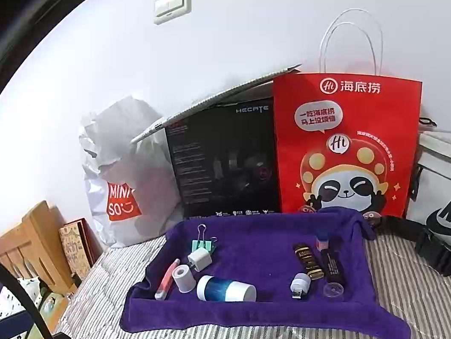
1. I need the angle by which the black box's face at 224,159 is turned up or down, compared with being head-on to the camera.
18° down
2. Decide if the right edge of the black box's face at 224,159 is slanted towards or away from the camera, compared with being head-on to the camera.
towards
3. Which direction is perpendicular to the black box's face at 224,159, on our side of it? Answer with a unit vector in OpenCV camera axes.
(-0.32, 0.33, -0.89)
